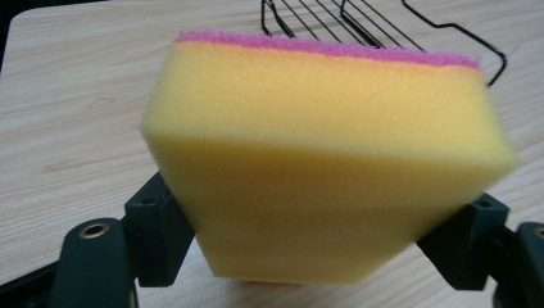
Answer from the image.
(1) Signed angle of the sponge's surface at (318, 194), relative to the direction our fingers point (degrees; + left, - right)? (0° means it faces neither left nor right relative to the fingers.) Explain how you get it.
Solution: Normal (right, down, forward): x=-0.05, y=0.80, z=-0.59
Fingers: x=0.00, y=-0.30, z=0.95
Result: 4
